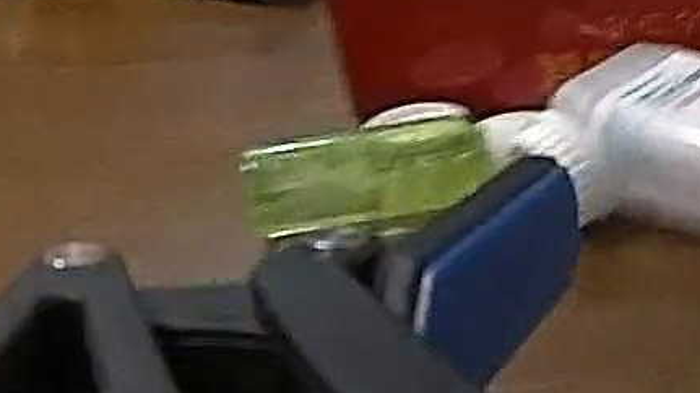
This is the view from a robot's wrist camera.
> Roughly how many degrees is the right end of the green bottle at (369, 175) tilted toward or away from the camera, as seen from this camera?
Toward the camera by 2 deg
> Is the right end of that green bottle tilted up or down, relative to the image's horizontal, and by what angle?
Up by 12 deg
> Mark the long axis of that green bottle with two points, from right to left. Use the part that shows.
(494, 146) and (244, 202)
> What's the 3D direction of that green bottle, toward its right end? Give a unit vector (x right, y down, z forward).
[0.97, -0.23, -0.05]
